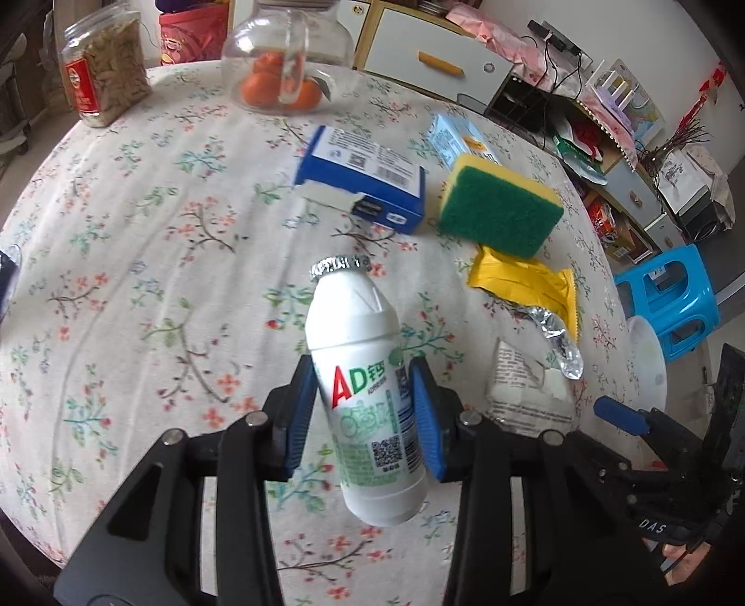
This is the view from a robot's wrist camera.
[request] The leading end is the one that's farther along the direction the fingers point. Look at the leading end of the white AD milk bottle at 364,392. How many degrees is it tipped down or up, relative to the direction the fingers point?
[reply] 67° up
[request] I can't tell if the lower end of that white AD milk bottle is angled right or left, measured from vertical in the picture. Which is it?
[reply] right
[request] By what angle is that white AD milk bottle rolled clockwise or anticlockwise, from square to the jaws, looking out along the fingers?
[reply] 12° anticlockwise
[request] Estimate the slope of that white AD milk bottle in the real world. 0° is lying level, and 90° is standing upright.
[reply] 14°
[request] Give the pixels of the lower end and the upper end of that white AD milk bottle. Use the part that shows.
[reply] 392,525 and 338,255
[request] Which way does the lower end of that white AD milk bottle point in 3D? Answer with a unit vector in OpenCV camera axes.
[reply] (0.19, 0.98, -0.08)
